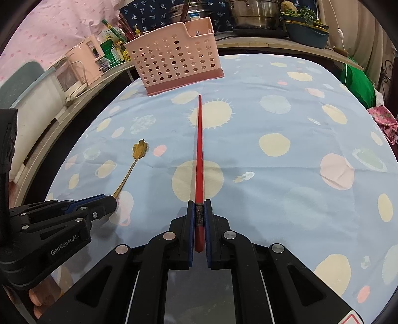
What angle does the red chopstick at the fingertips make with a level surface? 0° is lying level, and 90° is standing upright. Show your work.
Ends: upper (199, 94); lower (199, 252)
Axis, lower to upper (right, down, forward): [0.00, -0.75, 0.67]
Up: [-0.25, -0.60, -0.76]
Result: 3°
